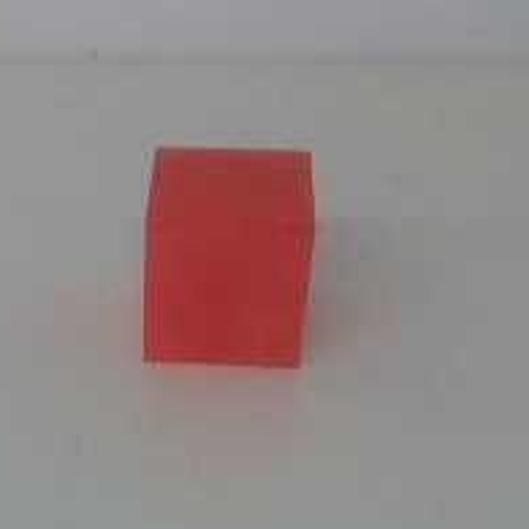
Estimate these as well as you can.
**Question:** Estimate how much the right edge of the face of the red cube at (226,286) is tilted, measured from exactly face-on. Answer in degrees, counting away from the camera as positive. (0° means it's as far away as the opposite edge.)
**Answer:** -1

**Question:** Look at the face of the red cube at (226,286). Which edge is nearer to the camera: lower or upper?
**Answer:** The upper edge.

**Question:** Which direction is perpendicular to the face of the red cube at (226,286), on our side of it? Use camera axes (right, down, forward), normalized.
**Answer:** (0.00, 0.54, -0.84)

